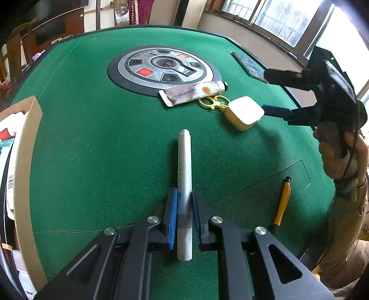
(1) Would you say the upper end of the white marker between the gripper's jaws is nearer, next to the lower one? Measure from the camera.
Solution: No
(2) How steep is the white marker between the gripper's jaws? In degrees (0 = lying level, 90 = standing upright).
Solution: 2 degrees
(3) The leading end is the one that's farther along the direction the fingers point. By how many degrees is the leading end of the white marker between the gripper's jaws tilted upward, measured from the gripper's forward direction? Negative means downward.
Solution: 44
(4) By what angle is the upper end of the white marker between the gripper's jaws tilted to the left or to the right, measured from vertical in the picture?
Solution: 0 degrees
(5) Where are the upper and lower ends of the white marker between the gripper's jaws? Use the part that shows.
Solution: 184,129 and 185,260
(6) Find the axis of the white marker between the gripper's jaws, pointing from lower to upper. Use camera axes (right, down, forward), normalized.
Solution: x=-0.01, y=-0.84, z=0.54
